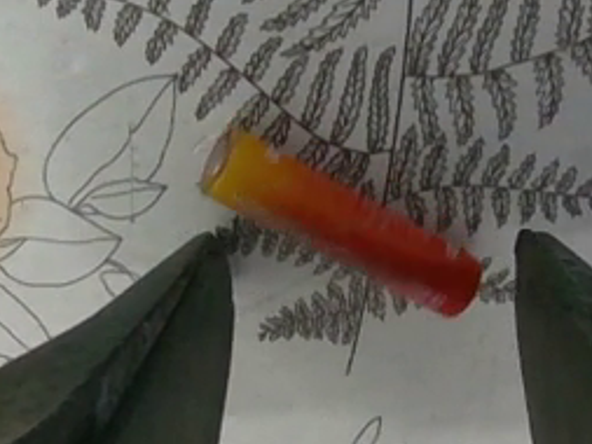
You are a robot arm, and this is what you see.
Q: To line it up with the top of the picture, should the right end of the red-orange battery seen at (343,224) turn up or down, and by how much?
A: Turn it up by 28°.
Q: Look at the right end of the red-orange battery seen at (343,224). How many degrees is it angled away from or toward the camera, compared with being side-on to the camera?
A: Away from the camera by 21°.
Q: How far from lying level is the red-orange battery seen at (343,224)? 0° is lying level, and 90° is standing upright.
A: 0°.
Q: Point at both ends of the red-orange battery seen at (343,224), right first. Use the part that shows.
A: (476,295) and (212,153)
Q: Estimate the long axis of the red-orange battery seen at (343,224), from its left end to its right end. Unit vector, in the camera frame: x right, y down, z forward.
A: [0.84, 0.44, 0.32]
